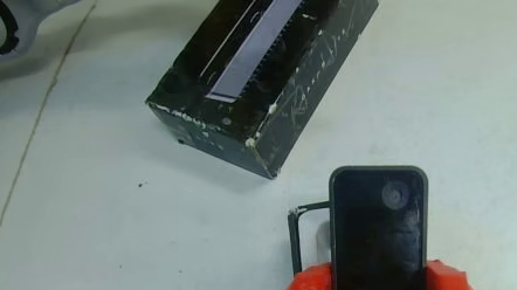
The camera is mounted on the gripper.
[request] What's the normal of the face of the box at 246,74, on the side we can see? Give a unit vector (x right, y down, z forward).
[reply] x=-0.32, y=-0.59, z=-0.74
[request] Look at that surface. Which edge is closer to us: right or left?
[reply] the right edge
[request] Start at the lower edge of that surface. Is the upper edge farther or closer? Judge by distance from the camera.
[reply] farther
